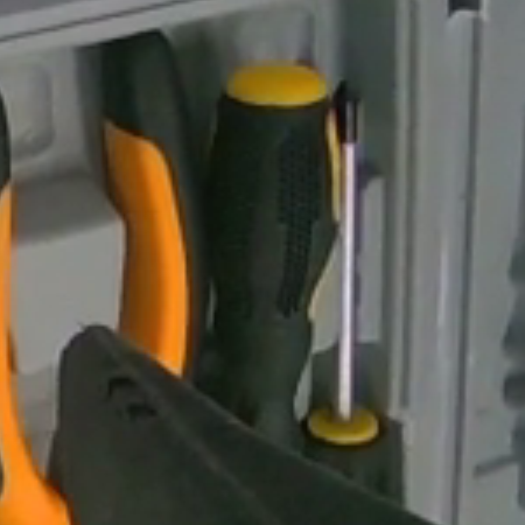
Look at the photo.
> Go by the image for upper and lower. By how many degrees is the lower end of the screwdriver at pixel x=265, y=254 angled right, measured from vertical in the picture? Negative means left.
-3
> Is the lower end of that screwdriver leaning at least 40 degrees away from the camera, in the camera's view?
No
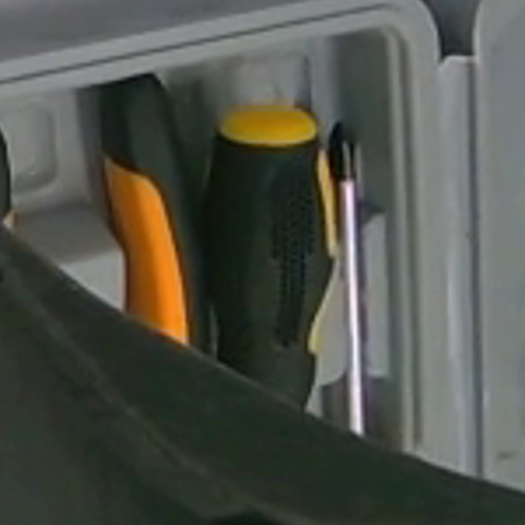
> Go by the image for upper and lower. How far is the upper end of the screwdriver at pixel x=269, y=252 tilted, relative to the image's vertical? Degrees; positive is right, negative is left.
1
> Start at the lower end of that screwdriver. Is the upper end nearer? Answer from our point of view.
Yes
